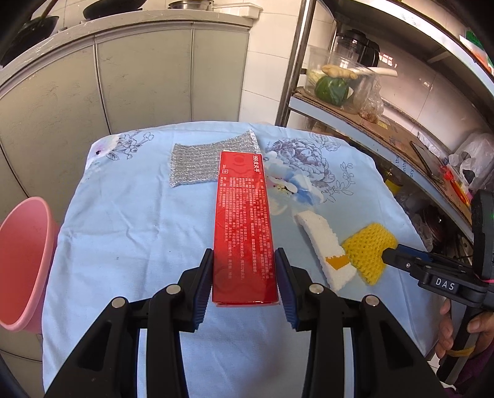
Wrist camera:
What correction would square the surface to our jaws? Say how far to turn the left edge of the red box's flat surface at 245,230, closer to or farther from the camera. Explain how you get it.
Normal (right, down, forward): (0.11, -0.60, -0.79)
Line between the fingertips: (1.00, 0.01, 0.02)
Result: turn it 5 degrees farther from the camera
